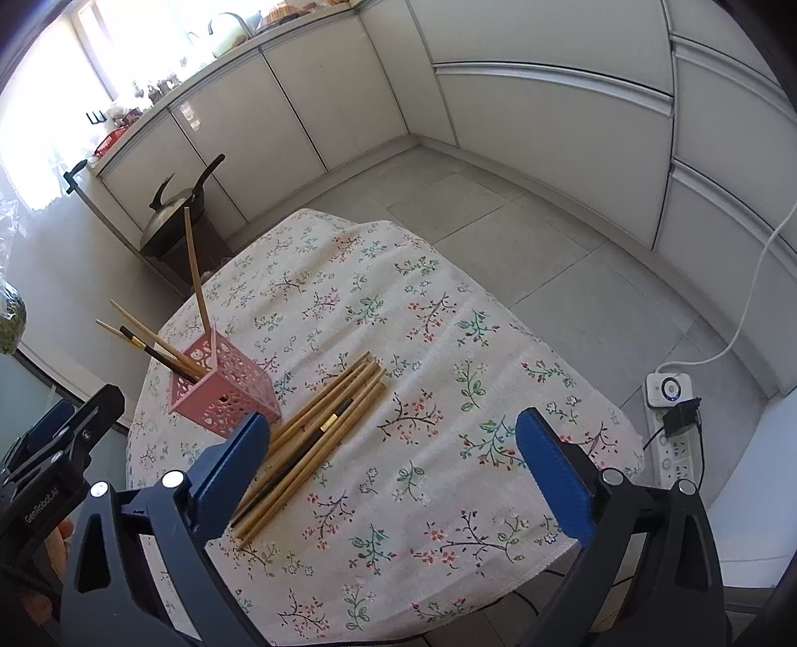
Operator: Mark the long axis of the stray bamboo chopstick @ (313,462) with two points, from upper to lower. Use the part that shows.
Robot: (387,372) and (238,547)
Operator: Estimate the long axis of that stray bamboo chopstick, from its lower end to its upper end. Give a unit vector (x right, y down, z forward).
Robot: [0.62, -0.73, 0.28]
